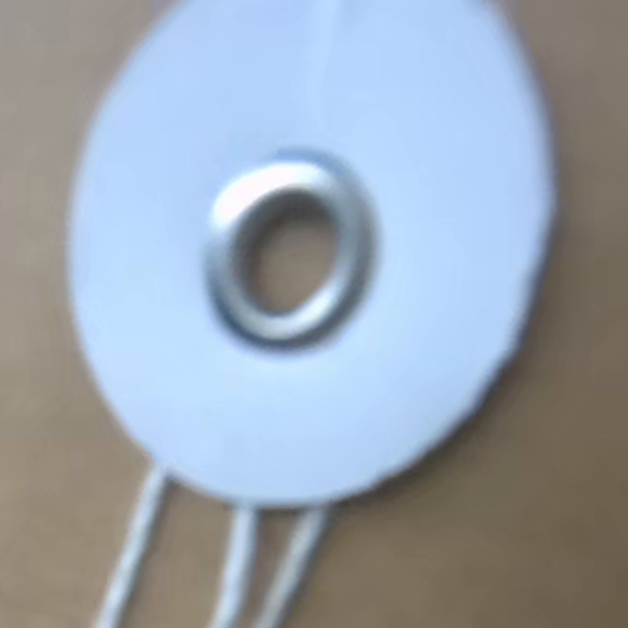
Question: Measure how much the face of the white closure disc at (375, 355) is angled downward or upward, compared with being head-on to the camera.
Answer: downward by 4°

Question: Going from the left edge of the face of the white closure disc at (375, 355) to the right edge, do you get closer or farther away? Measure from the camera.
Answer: closer

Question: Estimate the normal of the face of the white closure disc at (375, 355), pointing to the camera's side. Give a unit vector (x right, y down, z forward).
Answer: (-0.22, 0.03, -0.97)

